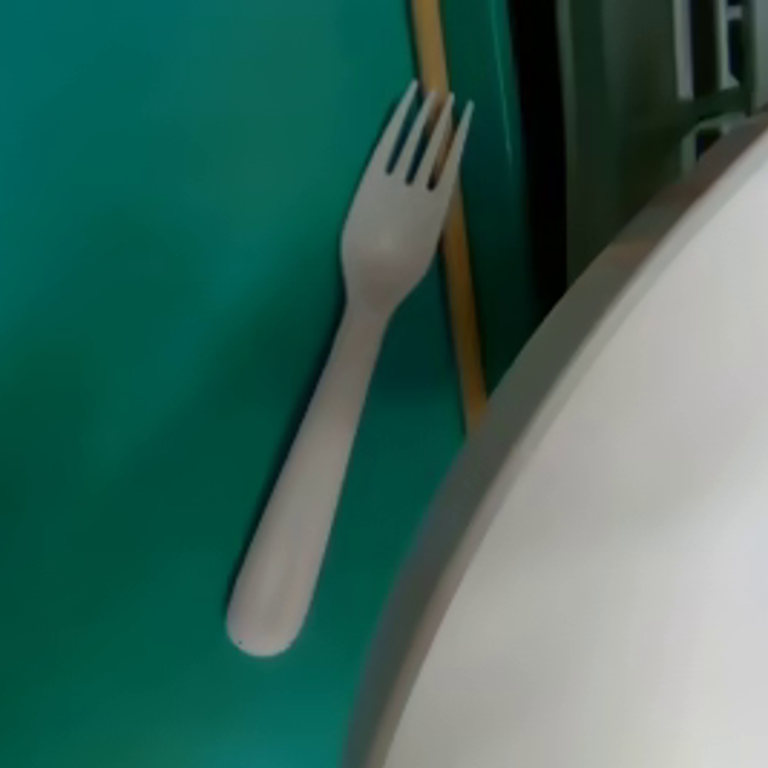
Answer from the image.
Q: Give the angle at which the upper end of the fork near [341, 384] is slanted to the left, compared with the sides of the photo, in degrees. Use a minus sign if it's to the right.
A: -18
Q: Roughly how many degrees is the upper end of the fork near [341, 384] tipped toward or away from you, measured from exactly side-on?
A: Toward by 2°
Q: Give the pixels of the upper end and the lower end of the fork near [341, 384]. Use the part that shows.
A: [436, 91] and [253, 655]
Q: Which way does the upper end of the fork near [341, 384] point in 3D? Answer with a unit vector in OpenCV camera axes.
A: x=0.31, y=-0.95, z=-0.01
